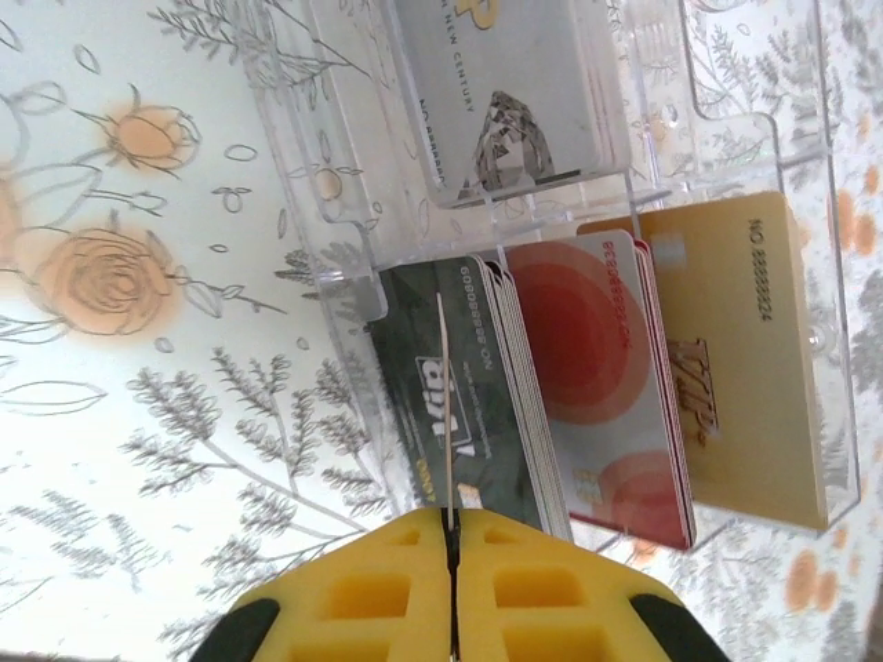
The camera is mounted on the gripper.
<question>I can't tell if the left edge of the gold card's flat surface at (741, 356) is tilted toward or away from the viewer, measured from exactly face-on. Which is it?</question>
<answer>Away</answer>
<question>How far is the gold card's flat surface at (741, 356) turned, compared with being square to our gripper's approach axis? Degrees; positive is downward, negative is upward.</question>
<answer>1</answer>
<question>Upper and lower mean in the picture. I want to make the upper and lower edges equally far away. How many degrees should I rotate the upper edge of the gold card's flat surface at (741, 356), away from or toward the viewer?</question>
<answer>Turn it 22° away from the viewer</answer>
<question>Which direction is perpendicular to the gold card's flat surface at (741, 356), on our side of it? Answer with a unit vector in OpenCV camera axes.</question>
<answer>[-0.68, 0.33, -0.65]</answer>
